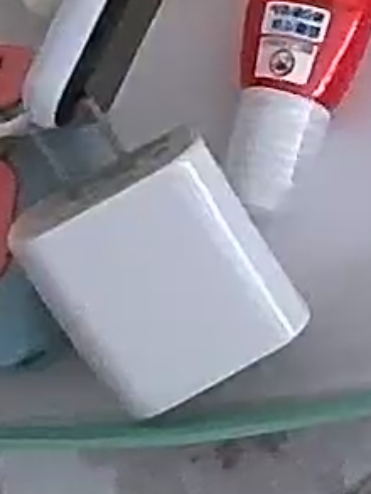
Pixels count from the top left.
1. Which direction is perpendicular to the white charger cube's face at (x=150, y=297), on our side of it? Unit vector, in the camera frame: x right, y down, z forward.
(0.09, 0.30, -0.95)
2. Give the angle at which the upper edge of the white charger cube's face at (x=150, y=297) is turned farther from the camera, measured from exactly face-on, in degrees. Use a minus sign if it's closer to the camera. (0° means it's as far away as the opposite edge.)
-20
